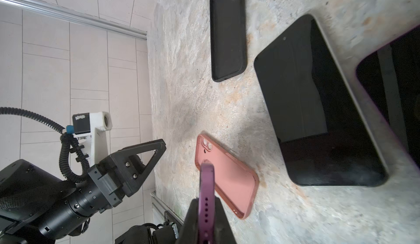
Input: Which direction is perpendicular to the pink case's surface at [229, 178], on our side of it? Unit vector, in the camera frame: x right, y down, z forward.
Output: (-0.82, 0.03, -0.58)
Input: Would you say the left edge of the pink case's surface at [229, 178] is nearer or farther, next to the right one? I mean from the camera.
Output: farther
